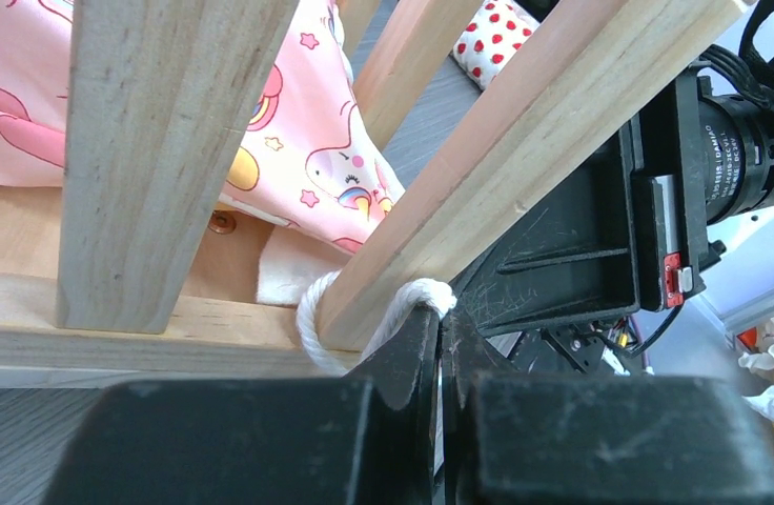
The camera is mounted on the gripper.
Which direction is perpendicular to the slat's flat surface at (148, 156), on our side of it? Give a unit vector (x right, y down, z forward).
(0.10, 0.80, -0.59)
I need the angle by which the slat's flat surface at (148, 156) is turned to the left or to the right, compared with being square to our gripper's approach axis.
10 degrees right
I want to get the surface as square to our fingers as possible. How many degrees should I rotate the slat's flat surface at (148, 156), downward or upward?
turn it 5 degrees up
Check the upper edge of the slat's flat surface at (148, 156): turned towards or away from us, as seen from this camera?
towards
